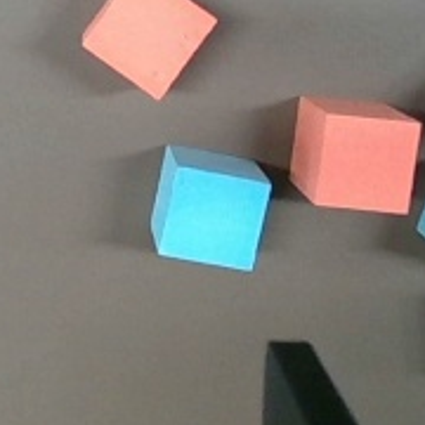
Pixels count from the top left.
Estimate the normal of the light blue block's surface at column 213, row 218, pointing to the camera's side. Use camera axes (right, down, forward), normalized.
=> x=0.16, y=0.29, z=-0.94
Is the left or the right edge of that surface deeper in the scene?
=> Right.
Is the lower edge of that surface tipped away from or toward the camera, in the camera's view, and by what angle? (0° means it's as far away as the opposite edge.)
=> 17 degrees away.
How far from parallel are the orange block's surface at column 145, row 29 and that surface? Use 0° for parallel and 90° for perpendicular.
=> 2 degrees.
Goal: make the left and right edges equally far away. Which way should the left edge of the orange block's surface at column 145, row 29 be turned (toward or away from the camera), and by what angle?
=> Turn it 4 degrees away from the camera.
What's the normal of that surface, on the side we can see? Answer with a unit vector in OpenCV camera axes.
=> x=0.13, y=0.30, z=-0.94
